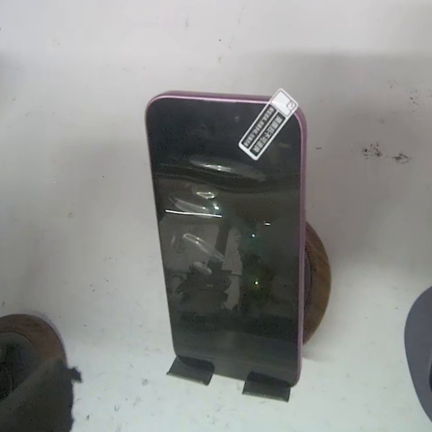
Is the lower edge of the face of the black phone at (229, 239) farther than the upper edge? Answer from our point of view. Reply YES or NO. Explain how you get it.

Normal (right, down, forward): [-0.36, 0.49, -0.79]
Result: YES

